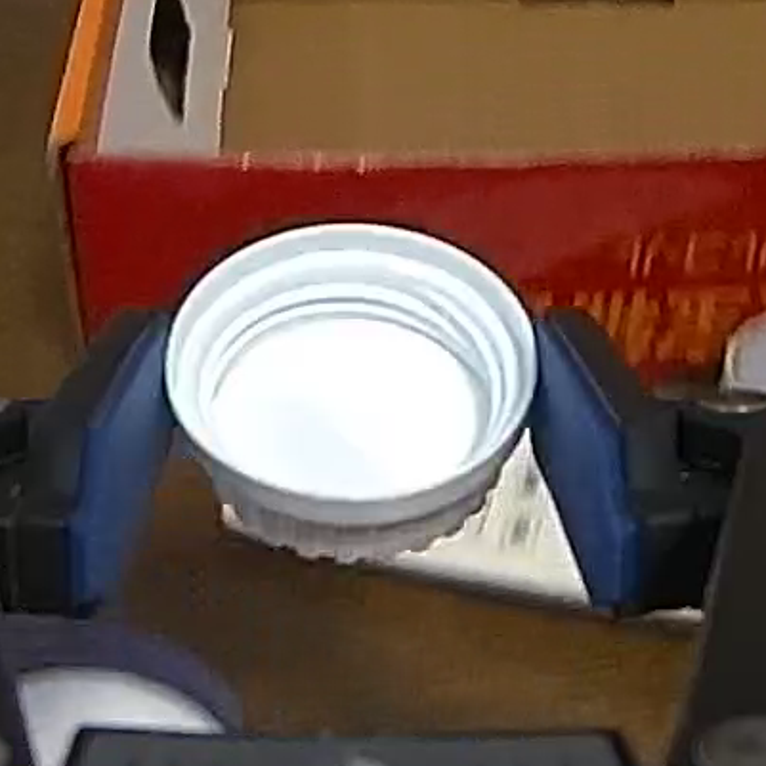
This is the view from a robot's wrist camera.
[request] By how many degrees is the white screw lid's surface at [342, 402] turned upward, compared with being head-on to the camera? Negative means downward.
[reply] 31
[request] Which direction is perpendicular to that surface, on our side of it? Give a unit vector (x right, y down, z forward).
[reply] [0.01, -0.52, -0.85]
